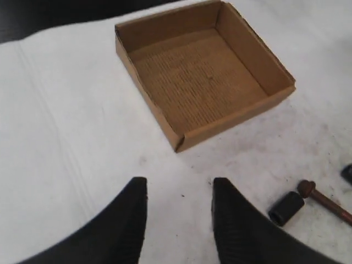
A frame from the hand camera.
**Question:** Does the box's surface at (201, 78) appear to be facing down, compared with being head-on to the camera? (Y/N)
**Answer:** N

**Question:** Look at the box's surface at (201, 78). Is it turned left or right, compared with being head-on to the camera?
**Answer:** right

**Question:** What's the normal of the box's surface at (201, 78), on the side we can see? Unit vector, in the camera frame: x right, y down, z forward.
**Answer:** [0.19, -0.44, -0.88]

